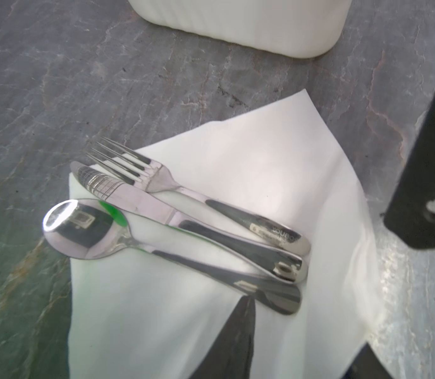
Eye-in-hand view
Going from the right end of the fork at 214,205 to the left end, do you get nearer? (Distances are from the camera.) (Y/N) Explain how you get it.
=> Ends: left 90,148; right 310,248
Axis, right to left (right, down, forward): x=-0.84, y=-0.36, z=0.41
Result: N
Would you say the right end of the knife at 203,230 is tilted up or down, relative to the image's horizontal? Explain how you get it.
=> Ends: right 306,275; left 66,170
Result: Down
